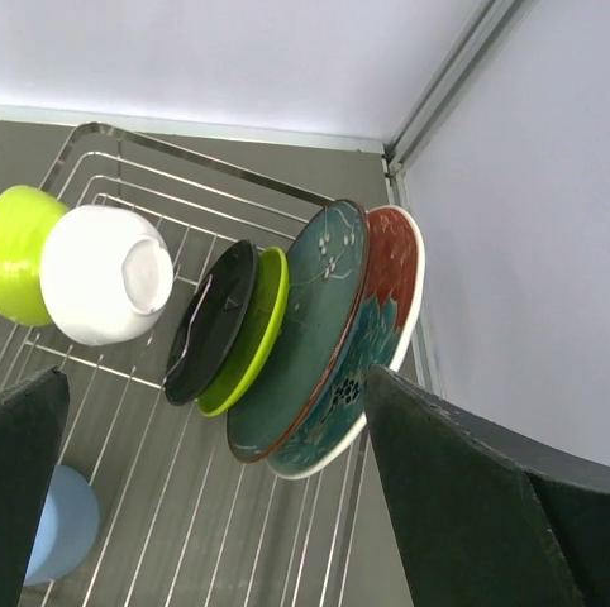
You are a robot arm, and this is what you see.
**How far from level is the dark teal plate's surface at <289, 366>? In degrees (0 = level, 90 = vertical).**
70 degrees

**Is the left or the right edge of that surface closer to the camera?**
right

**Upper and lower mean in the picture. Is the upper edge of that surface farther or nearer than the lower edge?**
farther

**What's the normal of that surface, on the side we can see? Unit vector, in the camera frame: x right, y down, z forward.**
[-0.78, -0.45, -0.44]

